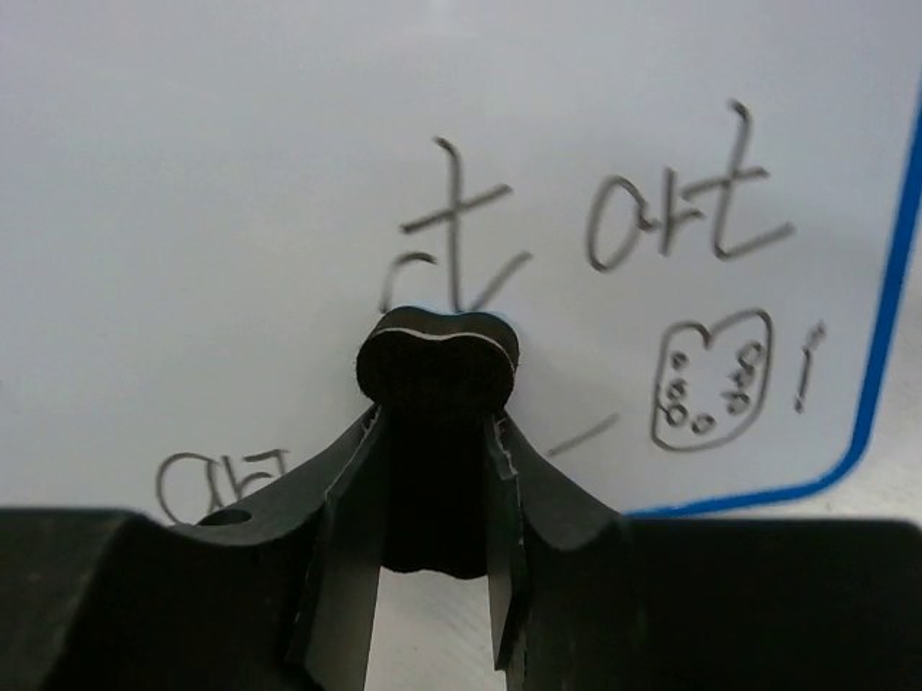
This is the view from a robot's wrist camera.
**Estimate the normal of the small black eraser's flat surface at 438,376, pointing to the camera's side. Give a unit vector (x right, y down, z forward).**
[-0.14, 0.30, -0.95]

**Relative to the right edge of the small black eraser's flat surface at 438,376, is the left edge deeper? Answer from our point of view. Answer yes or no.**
Yes.

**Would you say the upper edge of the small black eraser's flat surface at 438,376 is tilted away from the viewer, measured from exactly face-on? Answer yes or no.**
No.

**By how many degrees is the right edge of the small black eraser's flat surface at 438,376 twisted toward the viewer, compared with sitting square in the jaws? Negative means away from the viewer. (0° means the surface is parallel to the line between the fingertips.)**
8

